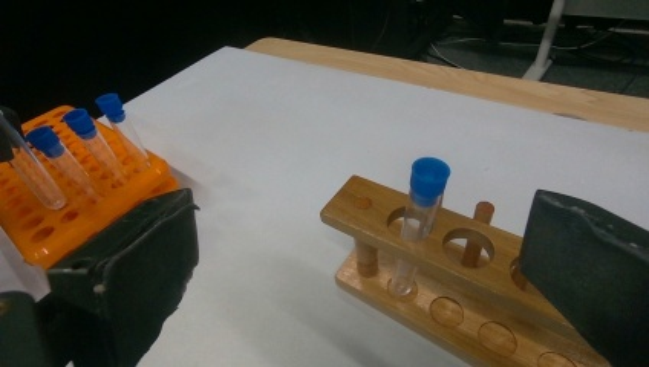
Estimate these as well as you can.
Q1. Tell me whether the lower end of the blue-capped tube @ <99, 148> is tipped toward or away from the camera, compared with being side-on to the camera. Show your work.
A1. Ends: lower <124, 183>; upper <72, 110>
Axis, upper to lower (right, down, forward): x=-0.02, y=0.63, z=0.78
Result: Away from the camera

